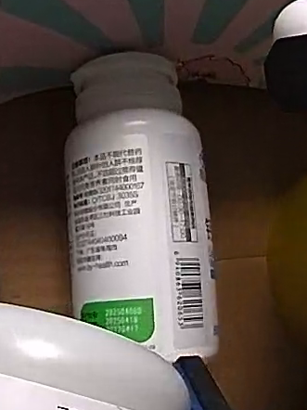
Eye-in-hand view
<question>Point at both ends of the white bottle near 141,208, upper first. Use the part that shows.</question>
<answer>125,52 and 151,364</answer>
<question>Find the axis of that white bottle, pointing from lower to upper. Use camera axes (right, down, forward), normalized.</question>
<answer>[-0.09, -0.97, 0.24]</answer>
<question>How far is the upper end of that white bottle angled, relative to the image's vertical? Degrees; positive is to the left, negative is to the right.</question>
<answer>5</answer>
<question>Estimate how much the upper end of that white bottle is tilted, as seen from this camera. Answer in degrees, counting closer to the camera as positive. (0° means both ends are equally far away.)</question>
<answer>-15</answer>
